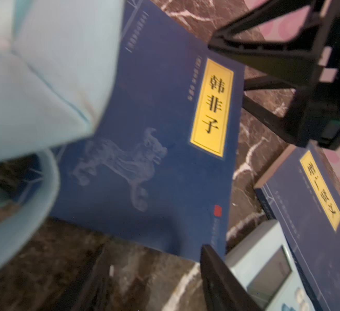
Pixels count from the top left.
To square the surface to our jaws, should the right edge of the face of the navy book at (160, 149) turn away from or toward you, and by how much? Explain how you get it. Normal (right, down, forward): x=0.45, y=-0.28, z=-0.85
Line between the fingertips: x=0.99, y=0.00, z=0.10
Result: Turn it toward me by 21°.
